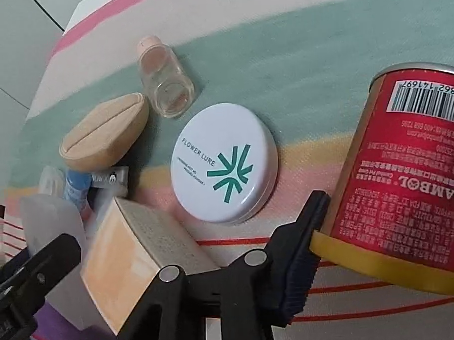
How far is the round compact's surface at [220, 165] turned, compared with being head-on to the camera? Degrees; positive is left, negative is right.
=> 34
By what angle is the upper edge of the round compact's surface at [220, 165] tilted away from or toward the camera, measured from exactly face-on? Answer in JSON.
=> {"direction": "away", "degrees": 17}
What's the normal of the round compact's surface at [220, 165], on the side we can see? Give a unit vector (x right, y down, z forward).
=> x=-0.52, y=-0.23, z=-0.82
